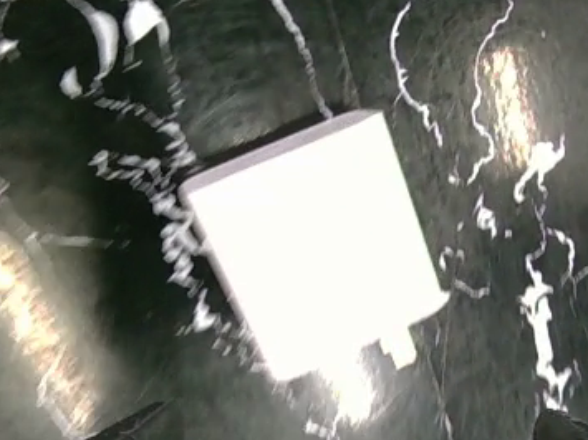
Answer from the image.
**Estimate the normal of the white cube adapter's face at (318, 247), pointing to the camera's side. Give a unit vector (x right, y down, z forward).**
x=0.16, y=0.17, z=-0.97

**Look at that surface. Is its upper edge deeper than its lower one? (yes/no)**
No.

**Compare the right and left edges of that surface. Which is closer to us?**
Left.

